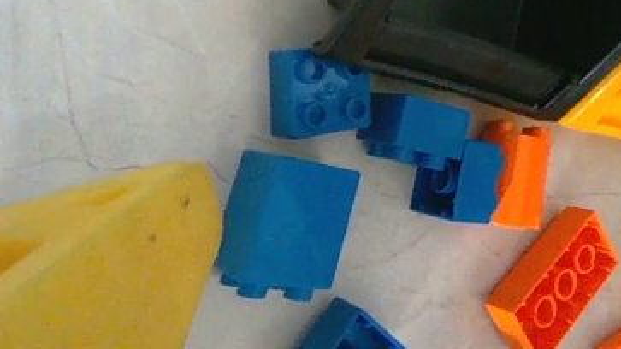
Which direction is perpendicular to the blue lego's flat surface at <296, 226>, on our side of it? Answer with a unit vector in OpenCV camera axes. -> (0.40, 0.12, -0.91)
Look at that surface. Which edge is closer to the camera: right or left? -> Left
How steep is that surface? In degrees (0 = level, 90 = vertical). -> 1°
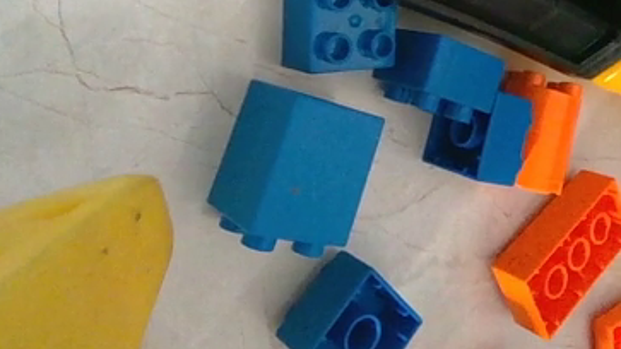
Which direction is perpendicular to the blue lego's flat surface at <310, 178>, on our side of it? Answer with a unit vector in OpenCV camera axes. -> (0.45, 0.25, -0.85)
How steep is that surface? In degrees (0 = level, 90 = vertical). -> 1°
